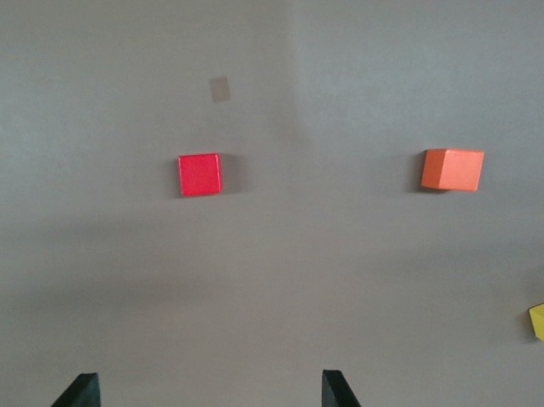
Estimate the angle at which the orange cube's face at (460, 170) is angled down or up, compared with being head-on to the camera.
down by 1°
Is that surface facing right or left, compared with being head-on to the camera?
right
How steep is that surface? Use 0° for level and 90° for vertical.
3°
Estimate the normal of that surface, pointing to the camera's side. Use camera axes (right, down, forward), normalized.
x=0.08, y=0.08, z=-0.99
